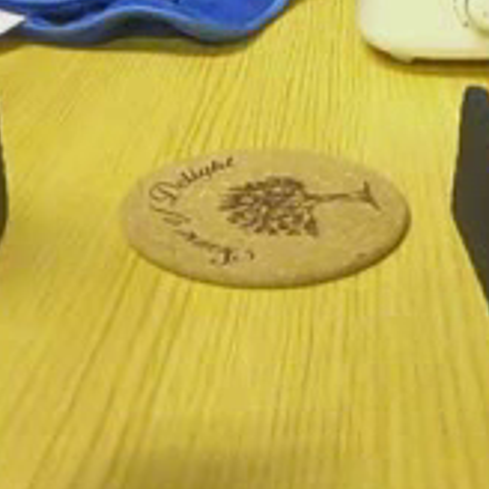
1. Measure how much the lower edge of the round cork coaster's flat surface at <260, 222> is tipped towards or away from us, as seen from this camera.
53° towards.
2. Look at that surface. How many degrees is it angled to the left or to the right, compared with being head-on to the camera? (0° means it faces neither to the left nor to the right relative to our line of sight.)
2° left.
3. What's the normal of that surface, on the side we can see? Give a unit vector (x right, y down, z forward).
(-0.03, -0.78, -0.62)
